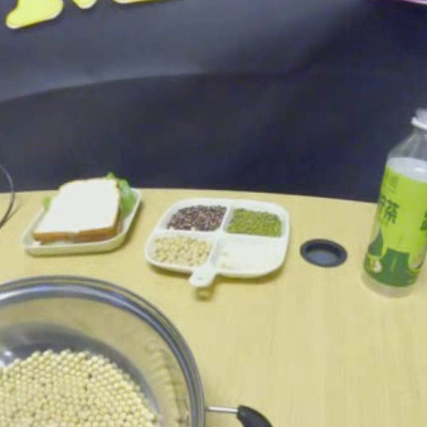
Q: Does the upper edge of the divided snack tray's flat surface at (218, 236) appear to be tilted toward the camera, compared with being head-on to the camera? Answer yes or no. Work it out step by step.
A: Normal (right, down, forward): [-0.04, -0.86, -0.51]
Result: no
